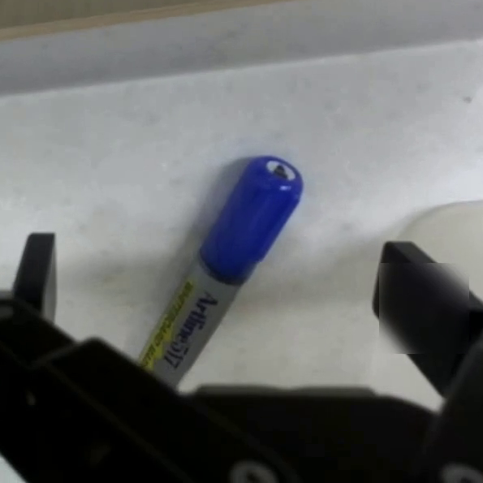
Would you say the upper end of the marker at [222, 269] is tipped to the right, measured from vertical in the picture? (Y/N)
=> Y
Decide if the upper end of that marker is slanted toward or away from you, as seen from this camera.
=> toward
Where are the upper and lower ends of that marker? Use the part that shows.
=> [288, 162] and [156, 376]
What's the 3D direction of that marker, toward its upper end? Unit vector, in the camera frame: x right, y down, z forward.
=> (0.45, -0.74, -0.49)
